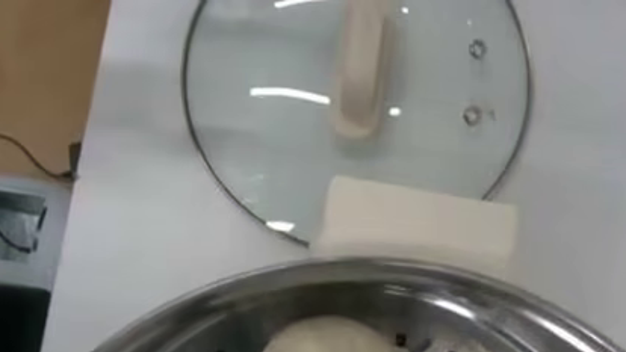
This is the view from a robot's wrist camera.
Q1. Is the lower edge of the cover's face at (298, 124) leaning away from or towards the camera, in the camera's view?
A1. Towards.

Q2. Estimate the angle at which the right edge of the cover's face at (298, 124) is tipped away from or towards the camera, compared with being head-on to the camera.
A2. 3 degrees towards.

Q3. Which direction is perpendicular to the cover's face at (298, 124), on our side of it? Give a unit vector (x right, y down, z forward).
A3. (-0.03, -0.28, -0.96)

